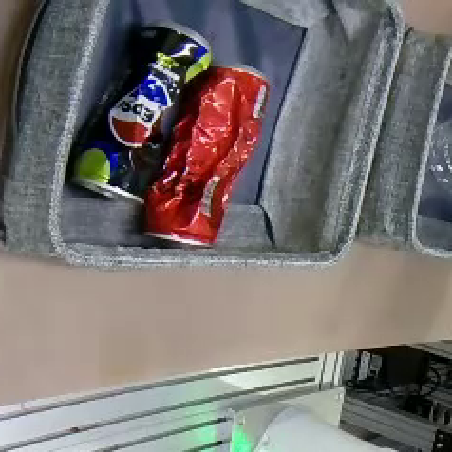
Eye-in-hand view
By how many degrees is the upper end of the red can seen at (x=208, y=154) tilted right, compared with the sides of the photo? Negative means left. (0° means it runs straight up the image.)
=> 22
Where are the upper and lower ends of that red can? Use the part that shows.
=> (x=246, y=68) and (x=174, y=242)
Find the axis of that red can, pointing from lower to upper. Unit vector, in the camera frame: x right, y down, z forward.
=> [0.34, -0.94, 0.06]
